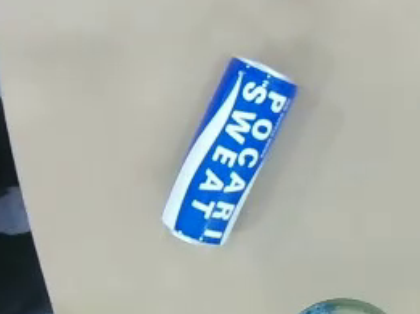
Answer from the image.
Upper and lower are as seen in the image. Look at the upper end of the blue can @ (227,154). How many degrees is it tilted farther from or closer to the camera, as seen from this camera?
Closer by 11 degrees.

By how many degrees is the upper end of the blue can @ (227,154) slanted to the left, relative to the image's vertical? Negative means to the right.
-24

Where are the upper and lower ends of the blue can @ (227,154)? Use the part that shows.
(268,67) and (189,242)

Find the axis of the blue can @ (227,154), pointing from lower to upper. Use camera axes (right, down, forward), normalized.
[0.39, -0.90, -0.19]

